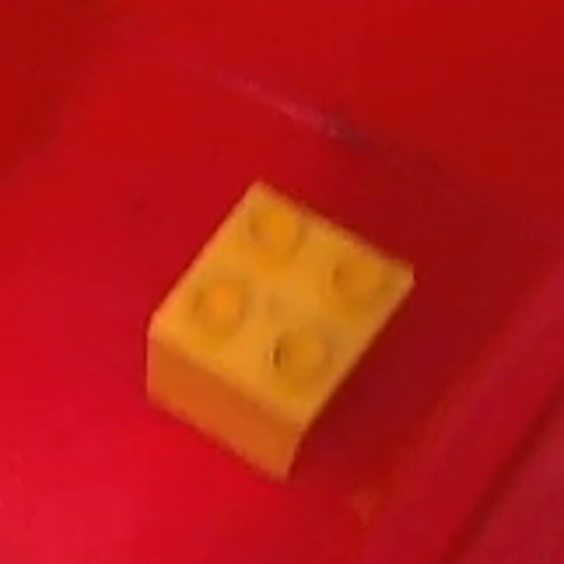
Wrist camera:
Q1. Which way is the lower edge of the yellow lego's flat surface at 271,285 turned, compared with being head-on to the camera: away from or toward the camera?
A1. Toward

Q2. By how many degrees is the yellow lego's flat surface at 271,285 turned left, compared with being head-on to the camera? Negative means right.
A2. -1

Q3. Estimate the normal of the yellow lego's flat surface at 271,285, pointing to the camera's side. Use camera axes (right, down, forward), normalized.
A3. x=0.03, y=-0.33, z=-0.94

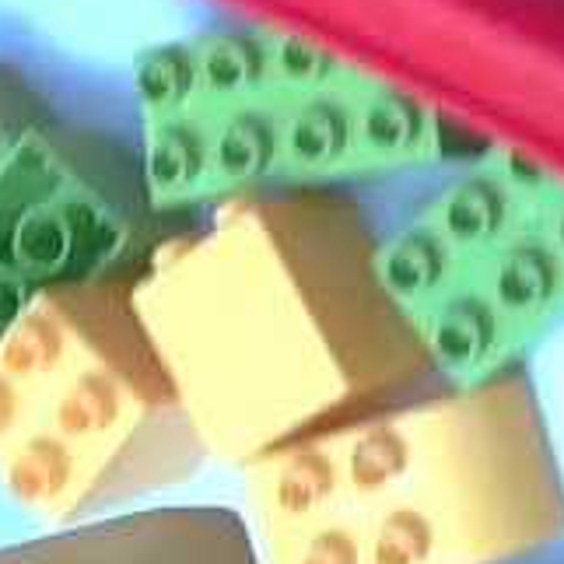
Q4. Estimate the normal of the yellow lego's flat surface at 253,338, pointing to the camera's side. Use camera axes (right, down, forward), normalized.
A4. x=-0.56, y=0.09, z=-0.83

